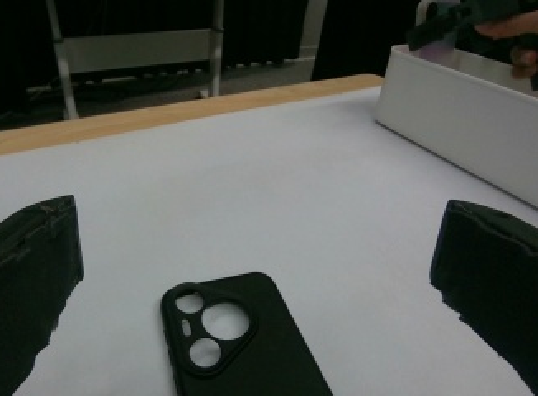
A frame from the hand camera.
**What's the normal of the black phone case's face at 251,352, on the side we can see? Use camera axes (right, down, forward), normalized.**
(0.15, -0.79, -0.59)

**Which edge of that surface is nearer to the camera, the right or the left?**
Left

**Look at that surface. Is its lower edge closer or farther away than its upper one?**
Closer

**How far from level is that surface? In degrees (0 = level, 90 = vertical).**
0 degrees

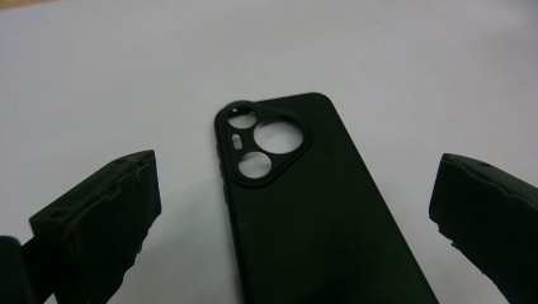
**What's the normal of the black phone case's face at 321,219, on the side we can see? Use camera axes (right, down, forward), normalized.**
(0.01, -0.60, -0.80)

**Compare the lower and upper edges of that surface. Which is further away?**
Upper

